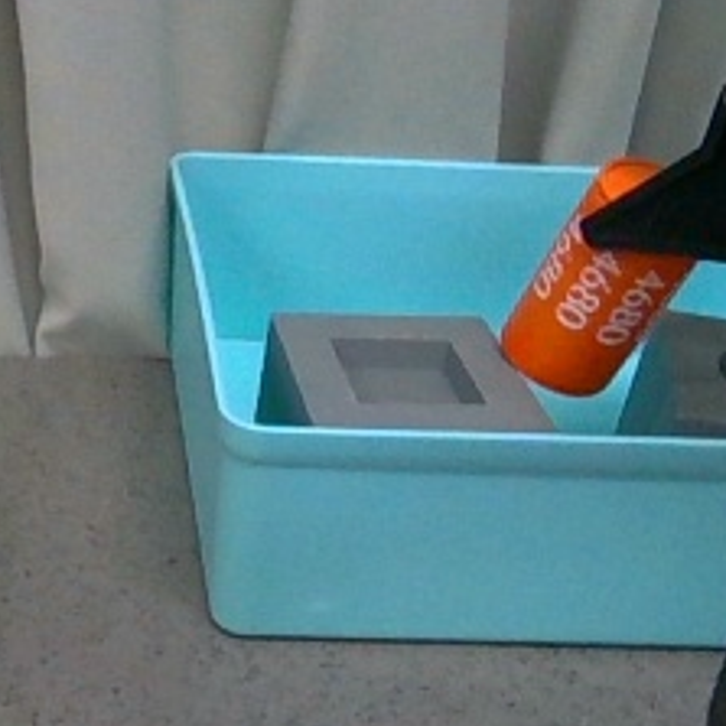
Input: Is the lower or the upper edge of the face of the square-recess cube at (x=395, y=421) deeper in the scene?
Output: upper
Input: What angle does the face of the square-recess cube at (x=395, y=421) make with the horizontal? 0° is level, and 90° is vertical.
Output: 1°
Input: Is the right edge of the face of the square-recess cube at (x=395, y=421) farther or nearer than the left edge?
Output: farther
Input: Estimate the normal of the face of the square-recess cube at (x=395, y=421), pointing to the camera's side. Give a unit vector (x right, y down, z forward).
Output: (0.15, -0.86, -0.49)
